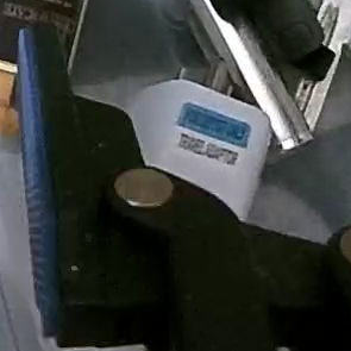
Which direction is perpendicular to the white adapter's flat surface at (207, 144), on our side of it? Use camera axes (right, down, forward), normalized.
x=0.24, y=-0.24, z=-0.94
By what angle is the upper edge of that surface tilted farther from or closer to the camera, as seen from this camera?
17° farther from the camera.
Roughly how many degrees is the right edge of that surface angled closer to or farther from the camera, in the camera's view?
17° farther from the camera.
